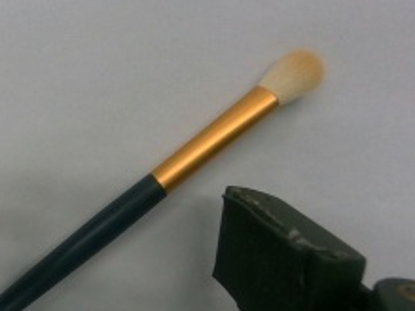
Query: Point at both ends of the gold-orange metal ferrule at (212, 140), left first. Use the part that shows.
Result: (159, 182) and (271, 92)
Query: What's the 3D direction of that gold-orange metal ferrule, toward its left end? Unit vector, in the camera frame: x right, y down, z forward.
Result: [-0.76, 0.62, -0.22]
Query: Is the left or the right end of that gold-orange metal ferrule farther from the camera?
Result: the right end
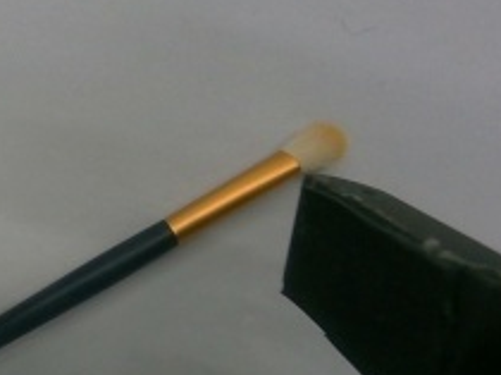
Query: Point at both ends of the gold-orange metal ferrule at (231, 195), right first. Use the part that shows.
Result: (295, 157) and (172, 229)
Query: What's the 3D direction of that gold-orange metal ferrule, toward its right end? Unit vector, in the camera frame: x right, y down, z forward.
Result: [0.80, -0.50, 0.32]
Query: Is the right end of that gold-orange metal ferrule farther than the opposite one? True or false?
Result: true
